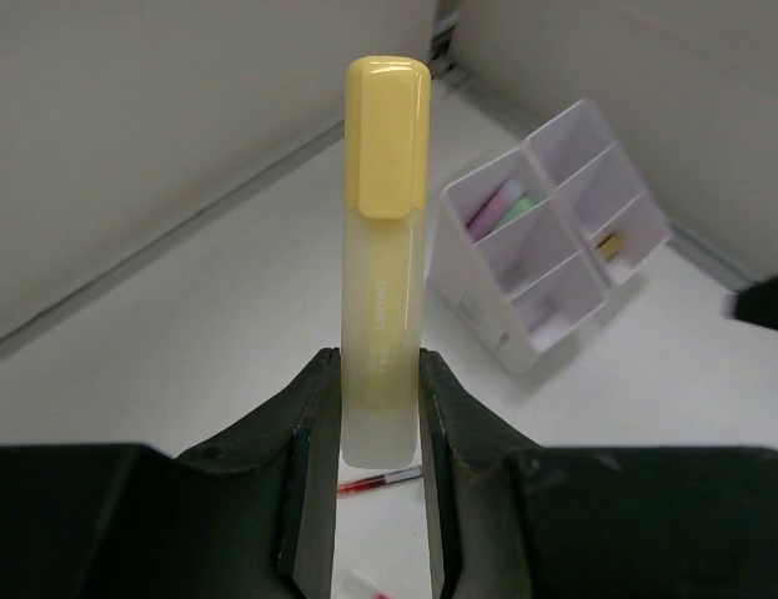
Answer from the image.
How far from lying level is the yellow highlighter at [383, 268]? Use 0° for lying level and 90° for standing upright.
37°
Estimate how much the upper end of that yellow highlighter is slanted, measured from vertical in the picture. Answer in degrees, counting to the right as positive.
2
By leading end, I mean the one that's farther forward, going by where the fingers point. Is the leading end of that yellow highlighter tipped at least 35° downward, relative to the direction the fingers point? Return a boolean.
false
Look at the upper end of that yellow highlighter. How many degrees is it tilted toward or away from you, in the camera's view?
7° toward me
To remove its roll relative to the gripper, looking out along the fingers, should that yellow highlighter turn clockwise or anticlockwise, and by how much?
turn it 4° anticlockwise
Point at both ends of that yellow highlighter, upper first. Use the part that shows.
[391, 57] and [375, 467]
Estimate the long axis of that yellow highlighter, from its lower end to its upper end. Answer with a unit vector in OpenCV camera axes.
(0.04, -0.99, -0.17)
